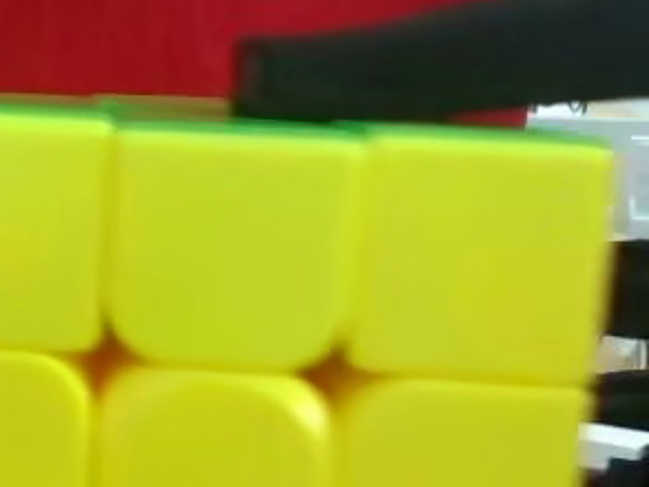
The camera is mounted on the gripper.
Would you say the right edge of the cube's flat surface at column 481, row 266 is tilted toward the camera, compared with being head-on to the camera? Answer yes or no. No.
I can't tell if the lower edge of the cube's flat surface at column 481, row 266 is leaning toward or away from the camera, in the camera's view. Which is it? Away.
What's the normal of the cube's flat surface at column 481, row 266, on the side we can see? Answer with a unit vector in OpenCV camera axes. [0.13, 0.13, -0.98]
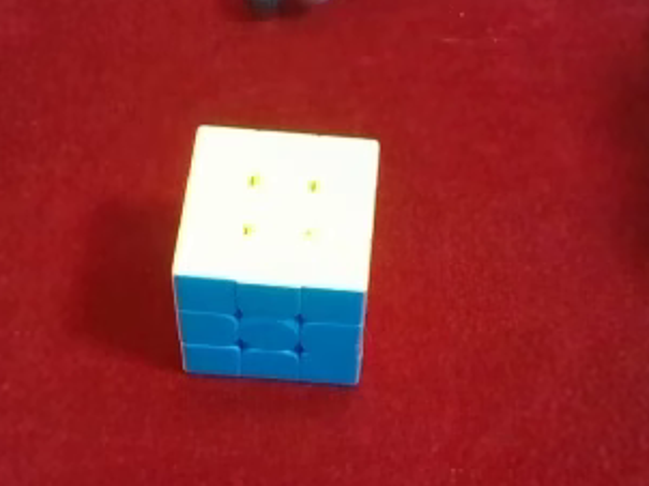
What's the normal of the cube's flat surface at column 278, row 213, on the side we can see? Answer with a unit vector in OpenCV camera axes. [0.04, -0.59, -0.81]
